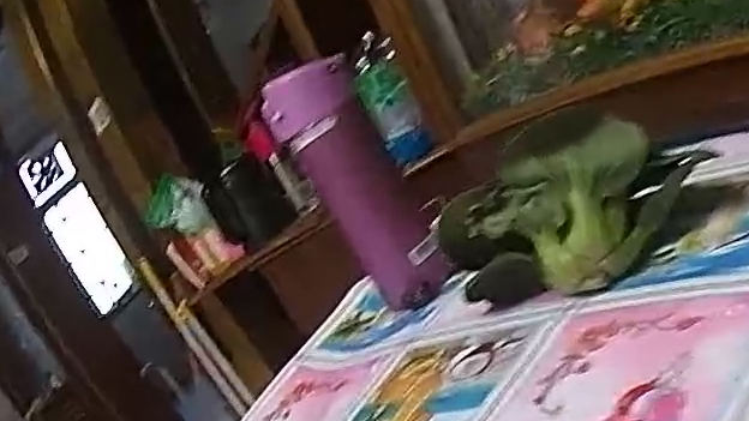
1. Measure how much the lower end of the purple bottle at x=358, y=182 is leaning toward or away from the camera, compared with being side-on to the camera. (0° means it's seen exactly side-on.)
6° away from the camera.
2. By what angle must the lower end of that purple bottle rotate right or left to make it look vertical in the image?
Turn it 26° left.
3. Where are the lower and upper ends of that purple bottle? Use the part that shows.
x=421, y=304 and x=302, y=60
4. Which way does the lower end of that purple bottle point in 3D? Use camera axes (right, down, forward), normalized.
[0.49, 0.86, 0.14]
